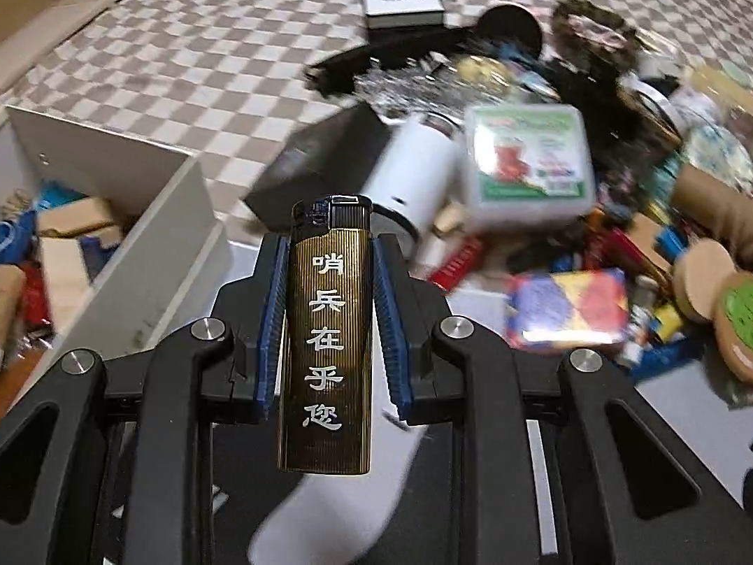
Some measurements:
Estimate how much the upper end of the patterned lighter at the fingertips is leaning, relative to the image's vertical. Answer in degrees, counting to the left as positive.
-2
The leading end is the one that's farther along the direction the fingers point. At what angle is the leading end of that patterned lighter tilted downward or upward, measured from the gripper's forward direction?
up by 44 degrees
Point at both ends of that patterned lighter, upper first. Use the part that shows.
333,196 and 322,474
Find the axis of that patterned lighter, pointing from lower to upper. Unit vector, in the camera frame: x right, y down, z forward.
(0.00, -0.98, 0.21)
